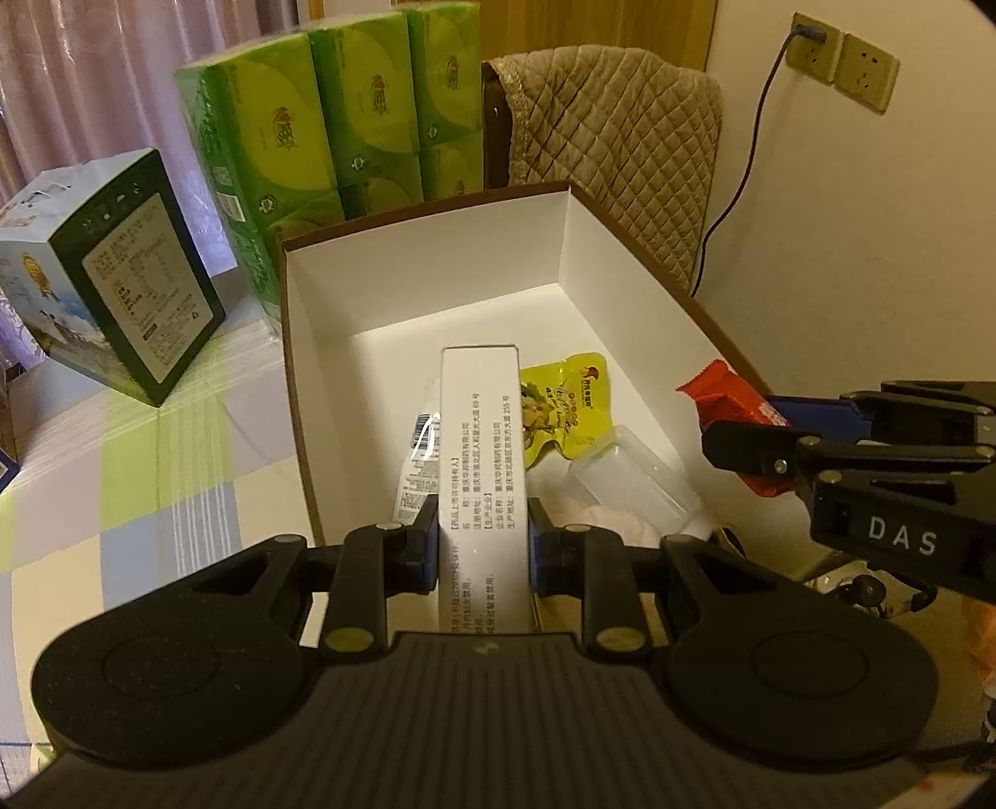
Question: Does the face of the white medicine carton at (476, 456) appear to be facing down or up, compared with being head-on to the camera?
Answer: up

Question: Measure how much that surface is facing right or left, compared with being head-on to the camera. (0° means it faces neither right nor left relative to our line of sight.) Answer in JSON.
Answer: {"direction": "left", "degrees": 2}

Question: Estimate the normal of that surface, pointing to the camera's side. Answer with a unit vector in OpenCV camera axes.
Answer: (0.01, -0.42, -0.91)

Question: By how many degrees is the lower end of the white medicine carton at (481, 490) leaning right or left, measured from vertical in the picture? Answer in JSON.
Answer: {"direction": "right", "degrees": 1}

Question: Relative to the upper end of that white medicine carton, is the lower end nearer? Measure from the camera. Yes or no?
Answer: yes

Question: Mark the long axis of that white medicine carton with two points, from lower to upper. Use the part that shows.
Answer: (484, 633) and (478, 345)

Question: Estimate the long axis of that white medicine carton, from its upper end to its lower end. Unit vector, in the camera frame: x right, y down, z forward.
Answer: (0.03, 0.91, -0.41)

